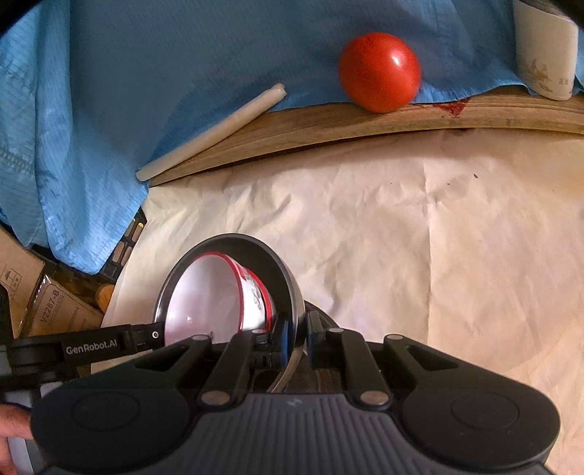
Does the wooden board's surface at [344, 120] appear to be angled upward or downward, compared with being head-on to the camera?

upward

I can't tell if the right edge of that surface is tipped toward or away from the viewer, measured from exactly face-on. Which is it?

toward the viewer

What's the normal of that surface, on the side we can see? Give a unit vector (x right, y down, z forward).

(-0.45, -0.39, -0.80)

